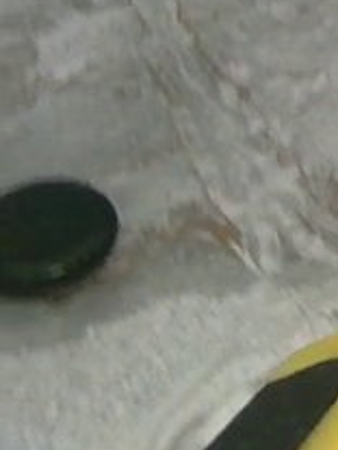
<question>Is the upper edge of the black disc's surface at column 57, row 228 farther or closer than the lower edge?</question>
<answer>farther</answer>
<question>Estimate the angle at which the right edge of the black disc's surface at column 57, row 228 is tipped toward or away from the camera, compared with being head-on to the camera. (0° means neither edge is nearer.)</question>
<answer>0°</answer>
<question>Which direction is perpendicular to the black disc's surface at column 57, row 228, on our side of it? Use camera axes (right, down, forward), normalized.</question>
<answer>(0.07, -0.54, -0.84)</answer>
